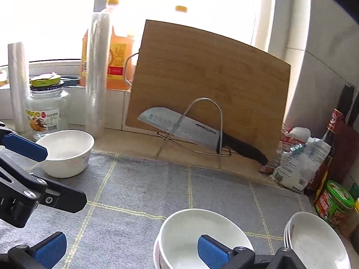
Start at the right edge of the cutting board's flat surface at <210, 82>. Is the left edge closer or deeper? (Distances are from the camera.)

Closer

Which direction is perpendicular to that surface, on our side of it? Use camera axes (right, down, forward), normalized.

(0.08, 0.09, -0.99)

